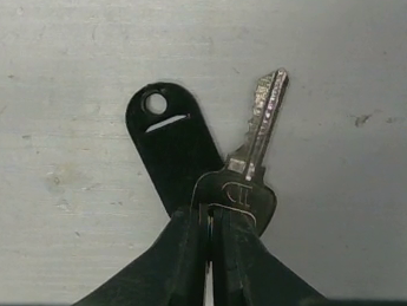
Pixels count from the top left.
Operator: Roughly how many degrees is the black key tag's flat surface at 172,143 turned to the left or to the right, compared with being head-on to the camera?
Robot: 14° to the left.
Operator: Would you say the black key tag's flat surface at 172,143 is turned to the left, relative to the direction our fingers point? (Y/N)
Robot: Y
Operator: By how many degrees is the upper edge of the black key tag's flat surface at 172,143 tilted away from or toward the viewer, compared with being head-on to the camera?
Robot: 15° toward the viewer.
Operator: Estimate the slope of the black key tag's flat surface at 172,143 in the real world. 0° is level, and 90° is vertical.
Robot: 5°.
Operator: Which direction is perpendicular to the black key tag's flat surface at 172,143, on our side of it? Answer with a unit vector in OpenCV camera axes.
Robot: x=-0.18, y=0.27, z=-0.95
